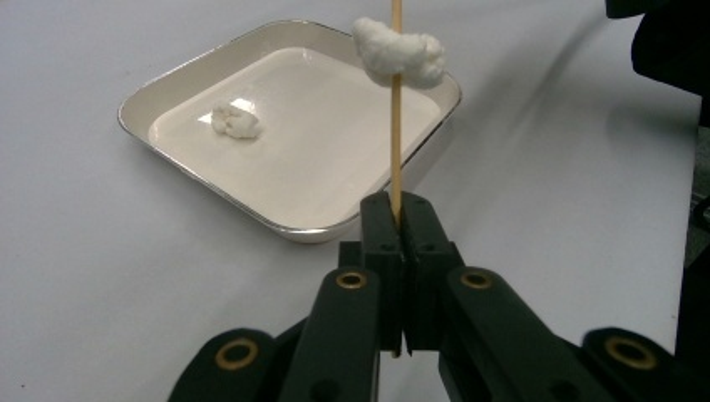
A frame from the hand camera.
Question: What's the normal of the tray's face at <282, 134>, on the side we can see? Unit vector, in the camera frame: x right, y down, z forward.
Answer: [0.04, -0.63, -0.77]

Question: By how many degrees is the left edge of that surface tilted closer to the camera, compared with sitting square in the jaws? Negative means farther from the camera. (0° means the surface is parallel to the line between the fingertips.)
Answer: 2

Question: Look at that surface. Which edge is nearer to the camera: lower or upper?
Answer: the lower edge

